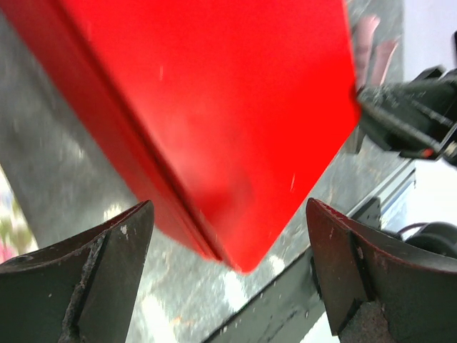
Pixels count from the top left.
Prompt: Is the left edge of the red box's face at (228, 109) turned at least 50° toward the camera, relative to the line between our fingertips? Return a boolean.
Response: false

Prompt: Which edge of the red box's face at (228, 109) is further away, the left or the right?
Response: the right edge

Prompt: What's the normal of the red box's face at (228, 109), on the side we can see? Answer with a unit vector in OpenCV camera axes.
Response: [0.65, 0.09, -0.75]

